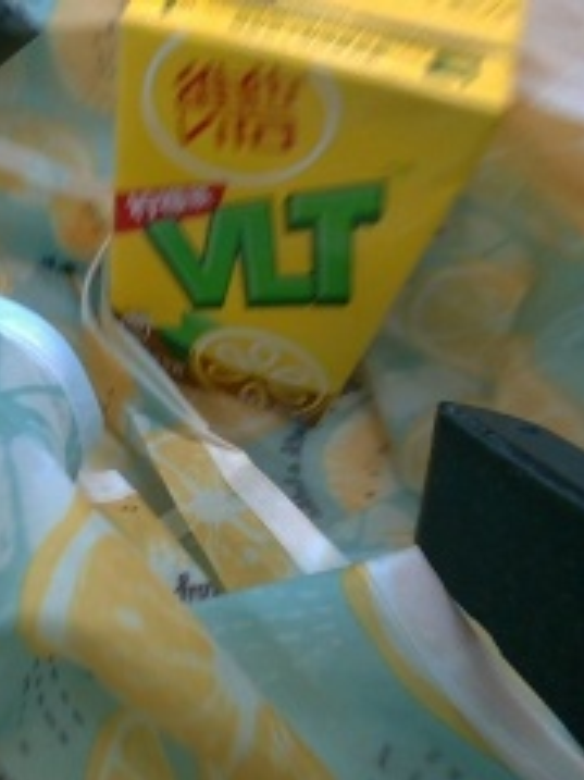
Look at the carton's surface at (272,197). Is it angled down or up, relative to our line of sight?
down
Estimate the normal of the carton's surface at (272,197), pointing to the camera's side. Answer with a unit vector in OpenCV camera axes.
x=-0.23, y=0.78, z=-0.58
